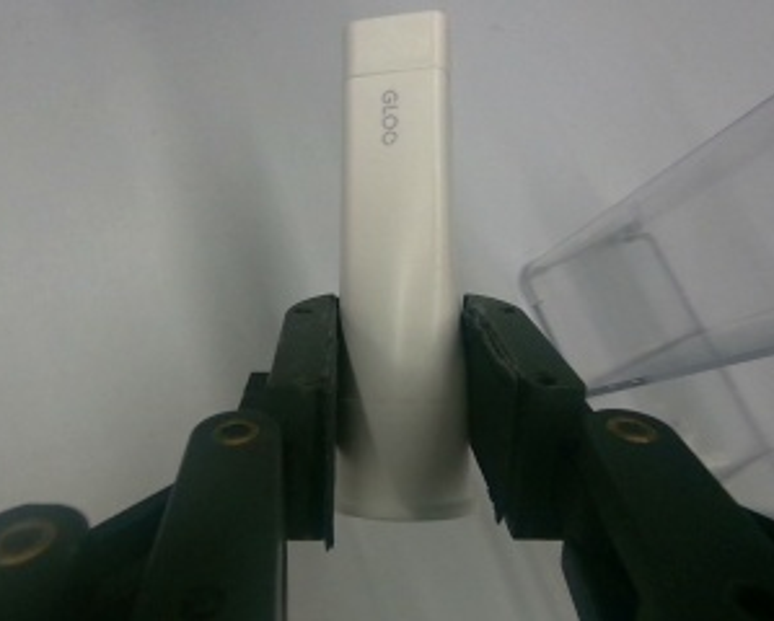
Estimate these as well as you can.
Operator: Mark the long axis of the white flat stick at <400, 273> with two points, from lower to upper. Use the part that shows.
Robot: <408, 519> and <391, 14>
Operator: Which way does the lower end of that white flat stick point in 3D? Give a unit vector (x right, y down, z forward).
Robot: [0.03, 1.00, -0.07]
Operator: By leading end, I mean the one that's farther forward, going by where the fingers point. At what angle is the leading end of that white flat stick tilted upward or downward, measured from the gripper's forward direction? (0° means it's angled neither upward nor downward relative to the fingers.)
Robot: upward by 68 deg
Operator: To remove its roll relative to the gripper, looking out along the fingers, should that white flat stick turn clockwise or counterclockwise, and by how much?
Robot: turn it clockwise by 2 deg
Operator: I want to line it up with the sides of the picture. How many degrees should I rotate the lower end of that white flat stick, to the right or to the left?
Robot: turn it to the left by 2 deg
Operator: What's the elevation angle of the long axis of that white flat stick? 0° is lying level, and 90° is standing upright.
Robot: 12 deg
